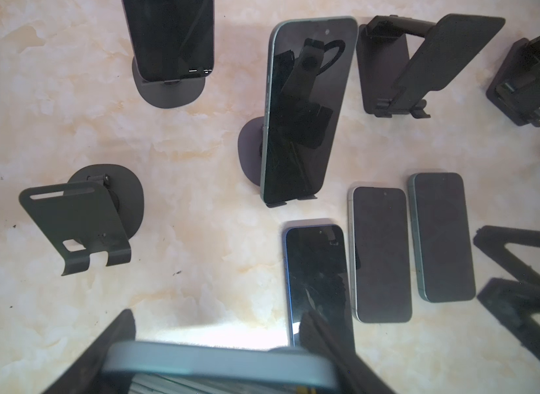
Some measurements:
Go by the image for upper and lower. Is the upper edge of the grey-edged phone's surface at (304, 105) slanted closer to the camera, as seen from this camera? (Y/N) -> Y
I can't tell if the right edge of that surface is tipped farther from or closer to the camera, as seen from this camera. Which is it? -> farther
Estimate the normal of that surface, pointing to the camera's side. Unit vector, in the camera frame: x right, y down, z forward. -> [0.43, 0.53, -0.73]
